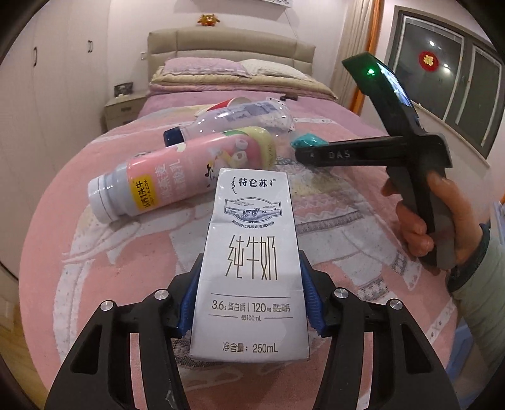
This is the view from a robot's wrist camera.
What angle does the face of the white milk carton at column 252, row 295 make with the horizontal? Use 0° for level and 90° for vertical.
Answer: 5°
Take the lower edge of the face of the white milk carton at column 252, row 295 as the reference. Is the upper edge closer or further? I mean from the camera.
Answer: Further
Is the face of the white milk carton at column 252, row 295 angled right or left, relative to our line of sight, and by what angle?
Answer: Right by 4°
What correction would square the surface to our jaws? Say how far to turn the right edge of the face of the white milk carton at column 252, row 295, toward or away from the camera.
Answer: Turn it toward the camera by 3°
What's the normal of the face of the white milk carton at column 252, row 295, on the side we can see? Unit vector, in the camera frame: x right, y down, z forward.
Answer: (0.06, -0.71, -0.70)
